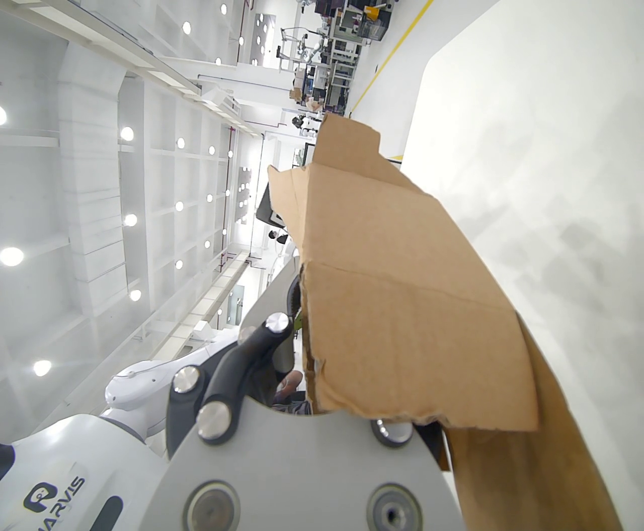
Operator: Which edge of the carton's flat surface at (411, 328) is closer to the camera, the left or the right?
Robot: Left.
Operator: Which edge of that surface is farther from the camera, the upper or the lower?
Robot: Upper.
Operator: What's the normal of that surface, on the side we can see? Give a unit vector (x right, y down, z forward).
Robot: x=0.20, y=-0.59, z=-0.78
